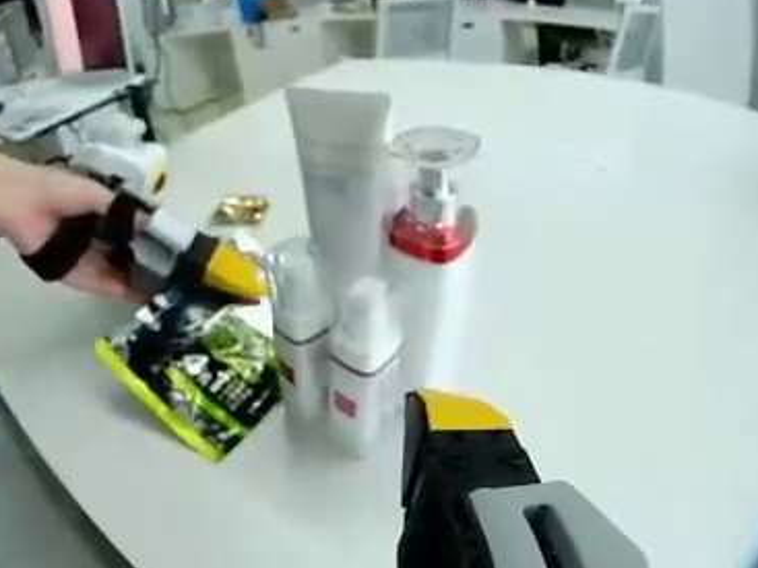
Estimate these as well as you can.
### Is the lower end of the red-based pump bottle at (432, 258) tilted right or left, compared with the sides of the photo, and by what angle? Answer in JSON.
{"direction": "none", "degrees": 0}

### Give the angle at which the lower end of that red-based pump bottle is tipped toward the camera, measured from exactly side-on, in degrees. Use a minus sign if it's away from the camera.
-27

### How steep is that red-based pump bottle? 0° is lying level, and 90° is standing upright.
79 deg.

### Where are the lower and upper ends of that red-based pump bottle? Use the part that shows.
(423, 390) and (425, 126)

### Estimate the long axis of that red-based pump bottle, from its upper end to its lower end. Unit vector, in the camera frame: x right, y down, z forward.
[0.04, 0.89, 0.46]

